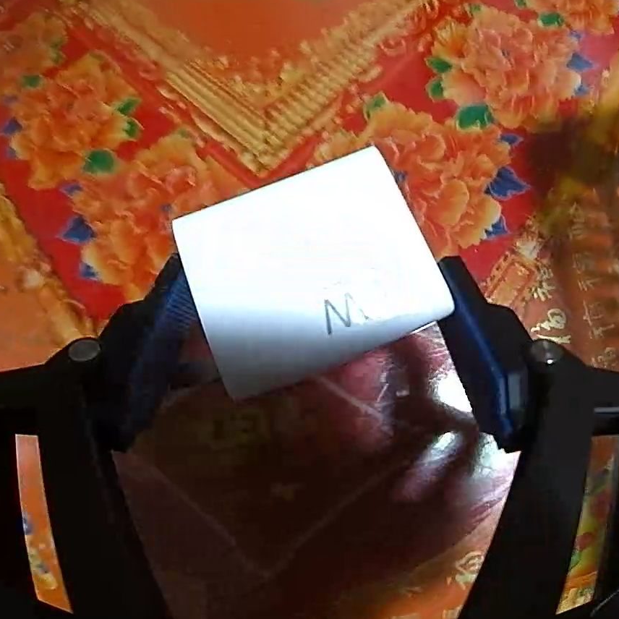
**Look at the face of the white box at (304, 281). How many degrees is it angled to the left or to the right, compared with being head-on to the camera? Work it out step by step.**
Normal (right, down, forward): (-0.05, -0.14, -0.99)
Result: To the left by 3 degrees

